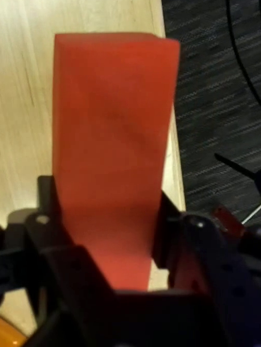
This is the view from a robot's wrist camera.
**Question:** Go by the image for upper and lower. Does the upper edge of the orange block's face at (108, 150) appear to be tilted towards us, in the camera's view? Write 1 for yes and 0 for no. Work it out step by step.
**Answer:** Normal (right, down, forward): [0.20, 0.41, -0.89]
Result: 1

